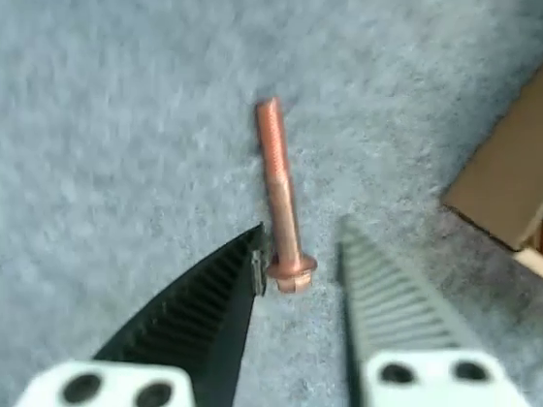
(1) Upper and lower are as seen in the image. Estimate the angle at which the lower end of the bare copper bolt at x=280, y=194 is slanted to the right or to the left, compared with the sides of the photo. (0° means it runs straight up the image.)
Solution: right by 8°
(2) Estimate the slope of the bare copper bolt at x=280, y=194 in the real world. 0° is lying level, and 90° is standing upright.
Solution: 0°
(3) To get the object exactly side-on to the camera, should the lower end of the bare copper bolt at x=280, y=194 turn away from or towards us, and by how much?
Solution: turn it towards us by 21°
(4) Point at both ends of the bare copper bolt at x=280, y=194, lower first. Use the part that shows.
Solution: x=294, y=292 and x=267, y=98
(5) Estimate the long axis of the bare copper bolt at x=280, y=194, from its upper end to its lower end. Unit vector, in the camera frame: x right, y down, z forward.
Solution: [0.14, 0.92, 0.36]
